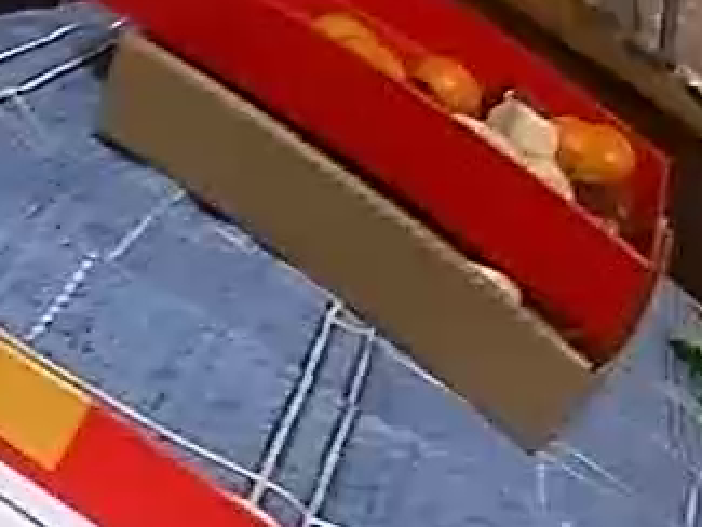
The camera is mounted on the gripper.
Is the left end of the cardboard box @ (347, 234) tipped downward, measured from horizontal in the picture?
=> no
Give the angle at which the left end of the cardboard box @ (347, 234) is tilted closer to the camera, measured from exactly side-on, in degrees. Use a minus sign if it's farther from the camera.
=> -10
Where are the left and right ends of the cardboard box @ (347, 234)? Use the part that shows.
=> (103, 71) and (575, 419)
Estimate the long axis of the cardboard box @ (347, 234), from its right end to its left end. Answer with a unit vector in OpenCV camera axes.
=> [-0.82, -0.56, 0.16]
